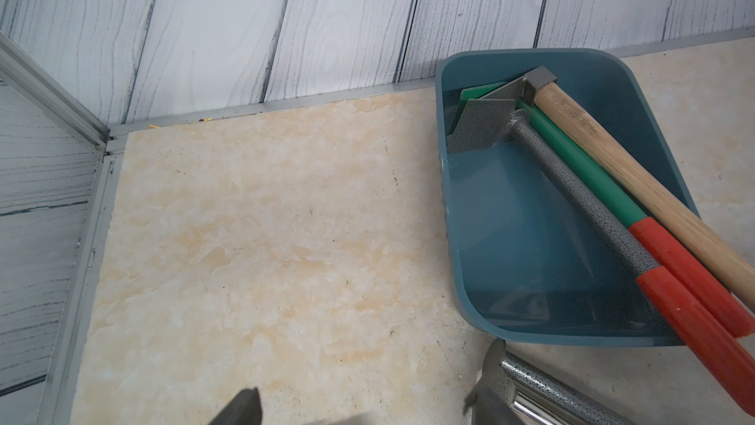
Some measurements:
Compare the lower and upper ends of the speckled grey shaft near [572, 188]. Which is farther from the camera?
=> the upper end
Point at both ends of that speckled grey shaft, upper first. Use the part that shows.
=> [509, 118] and [647, 271]
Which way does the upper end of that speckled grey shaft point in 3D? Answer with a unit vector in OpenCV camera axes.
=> (-0.34, -0.76, 0.56)
